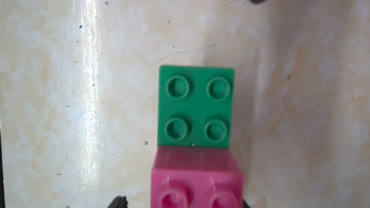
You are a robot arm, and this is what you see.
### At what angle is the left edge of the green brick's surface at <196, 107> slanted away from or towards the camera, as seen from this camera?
Towards by 6 deg

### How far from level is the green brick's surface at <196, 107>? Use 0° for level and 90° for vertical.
3 deg

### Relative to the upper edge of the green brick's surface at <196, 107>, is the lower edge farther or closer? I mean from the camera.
Farther

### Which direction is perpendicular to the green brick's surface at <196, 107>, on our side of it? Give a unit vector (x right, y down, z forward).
x=0.04, y=0.13, z=-0.99

